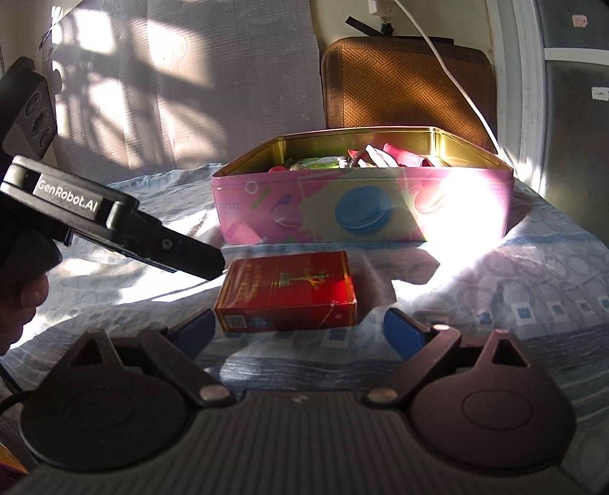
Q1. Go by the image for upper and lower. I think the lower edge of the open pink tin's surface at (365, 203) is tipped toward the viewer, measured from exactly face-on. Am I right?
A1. No.

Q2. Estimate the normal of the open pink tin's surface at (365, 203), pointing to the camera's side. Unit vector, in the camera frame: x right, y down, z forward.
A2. [-0.16, 0.49, -0.86]

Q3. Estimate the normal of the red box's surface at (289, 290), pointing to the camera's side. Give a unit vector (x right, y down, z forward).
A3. [-0.10, -0.83, -0.55]

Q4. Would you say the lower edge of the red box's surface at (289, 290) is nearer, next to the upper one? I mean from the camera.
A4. Yes.

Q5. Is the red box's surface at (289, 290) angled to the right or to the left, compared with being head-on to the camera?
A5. To the left.

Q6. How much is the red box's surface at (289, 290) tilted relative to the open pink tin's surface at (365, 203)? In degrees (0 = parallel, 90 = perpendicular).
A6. 85 degrees.

